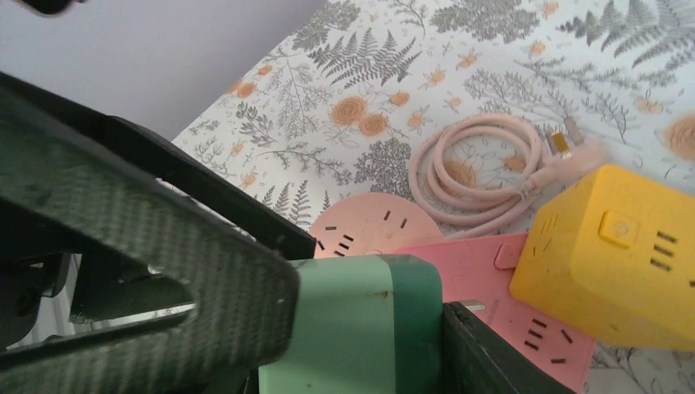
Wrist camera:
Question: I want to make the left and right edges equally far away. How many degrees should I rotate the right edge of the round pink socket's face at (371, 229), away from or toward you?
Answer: turn it 4° away from me

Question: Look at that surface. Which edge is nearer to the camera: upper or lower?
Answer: the lower edge

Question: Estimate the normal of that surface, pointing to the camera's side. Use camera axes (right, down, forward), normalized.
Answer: [-0.13, -0.43, -0.89]

